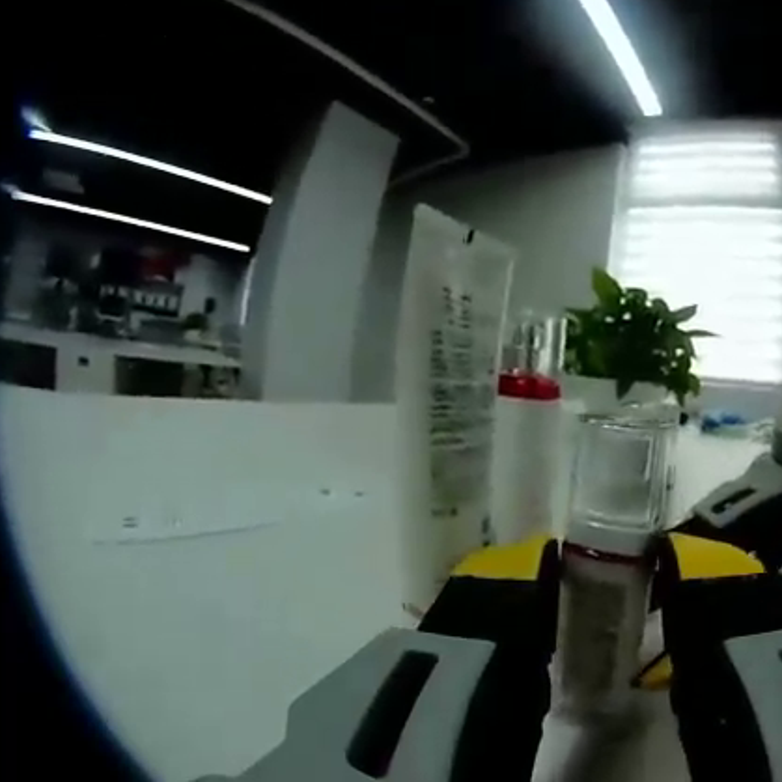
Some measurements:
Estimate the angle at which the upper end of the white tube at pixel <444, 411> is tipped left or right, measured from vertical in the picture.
right by 3 degrees

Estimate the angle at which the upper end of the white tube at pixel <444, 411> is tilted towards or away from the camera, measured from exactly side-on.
towards the camera by 4 degrees

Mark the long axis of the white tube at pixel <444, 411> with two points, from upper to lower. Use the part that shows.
<469, 211> and <447, 612>

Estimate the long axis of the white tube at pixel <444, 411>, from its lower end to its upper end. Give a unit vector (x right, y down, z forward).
x=0.08, y=-1.00, z=-0.02

